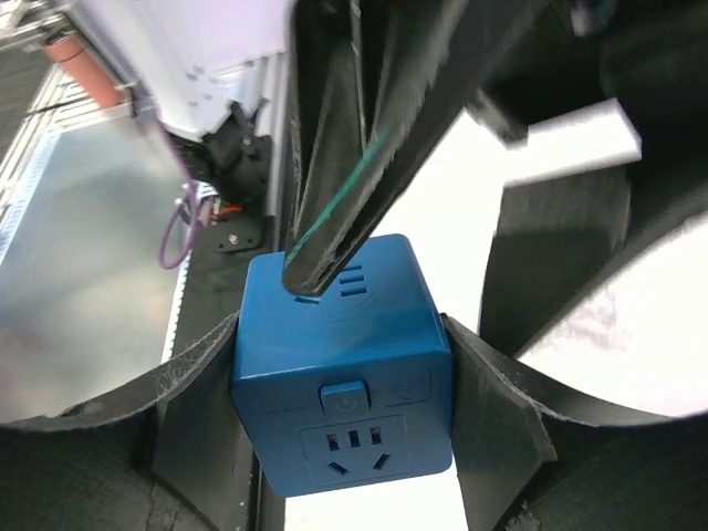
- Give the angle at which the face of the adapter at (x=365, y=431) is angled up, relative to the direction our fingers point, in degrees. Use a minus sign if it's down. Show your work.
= Normal (right, down, forward): (0.08, 0.48, -0.87)
Fingers: (-0.01, -0.76, 0.65)
Result: 20
